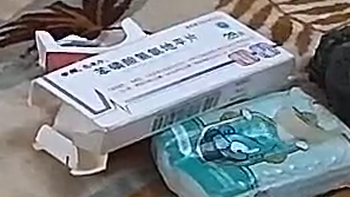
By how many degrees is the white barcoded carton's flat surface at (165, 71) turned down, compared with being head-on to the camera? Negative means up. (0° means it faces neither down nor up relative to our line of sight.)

-59

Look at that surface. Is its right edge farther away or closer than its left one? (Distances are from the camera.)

Farther away

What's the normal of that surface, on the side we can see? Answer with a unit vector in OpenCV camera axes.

(0.09, -0.84, -0.54)

